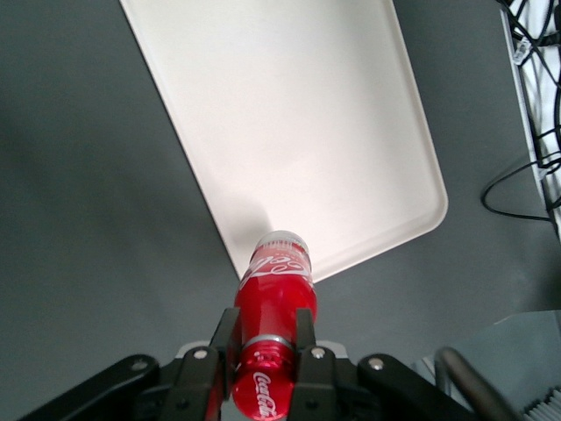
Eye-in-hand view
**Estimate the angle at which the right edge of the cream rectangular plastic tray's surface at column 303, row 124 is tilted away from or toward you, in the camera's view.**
14° away from me

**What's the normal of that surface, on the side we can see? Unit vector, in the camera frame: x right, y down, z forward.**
x=0.17, y=0.14, z=-0.97

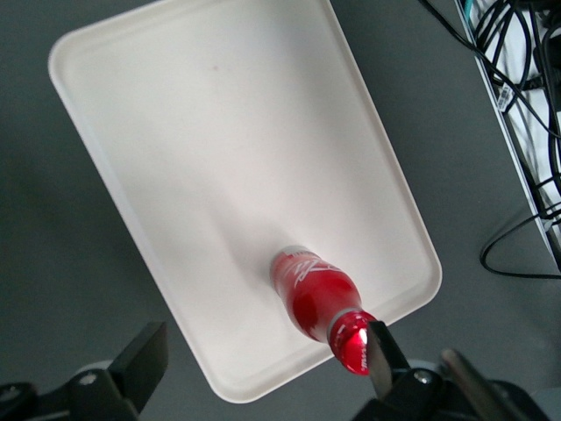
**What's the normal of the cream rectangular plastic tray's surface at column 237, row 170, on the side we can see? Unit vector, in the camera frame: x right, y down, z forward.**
x=0.15, y=0.03, z=-0.99

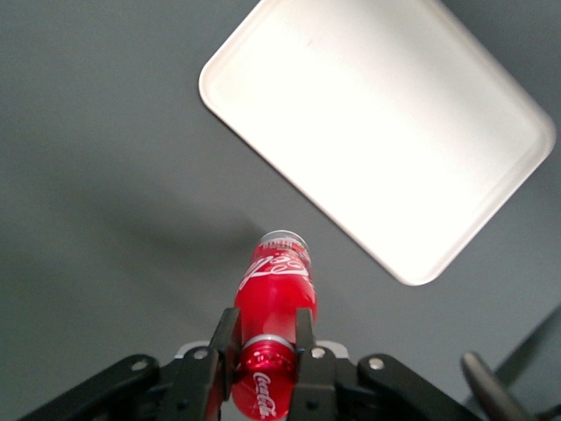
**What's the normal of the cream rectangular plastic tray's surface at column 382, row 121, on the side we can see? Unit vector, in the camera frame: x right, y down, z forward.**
x=0.06, y=0.13, z=-0.99

